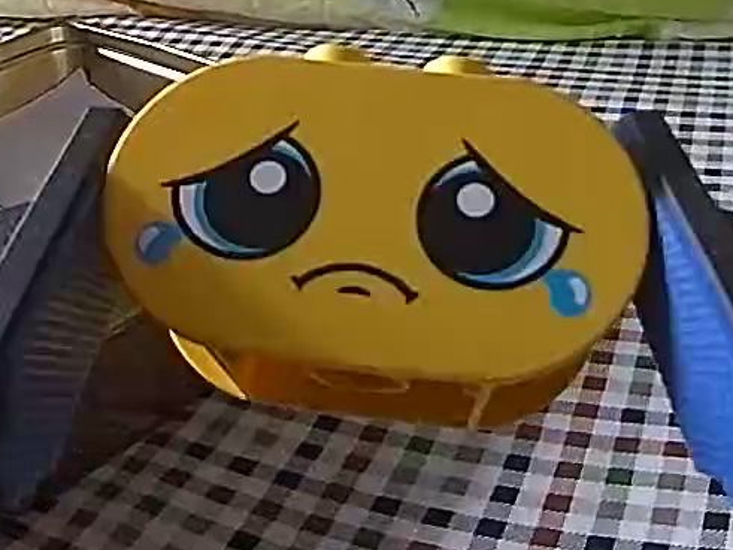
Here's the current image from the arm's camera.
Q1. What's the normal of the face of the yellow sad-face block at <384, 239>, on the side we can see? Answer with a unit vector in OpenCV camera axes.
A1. x=-0.02, y=-0.31, z=-0.95

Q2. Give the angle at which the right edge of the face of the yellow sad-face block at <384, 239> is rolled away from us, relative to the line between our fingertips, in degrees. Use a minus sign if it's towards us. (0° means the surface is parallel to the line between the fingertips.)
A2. -1

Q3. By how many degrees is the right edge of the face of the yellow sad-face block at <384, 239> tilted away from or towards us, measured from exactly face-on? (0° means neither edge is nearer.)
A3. towards us by 1°

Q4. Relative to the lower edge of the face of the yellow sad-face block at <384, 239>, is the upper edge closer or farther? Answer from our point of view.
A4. farther

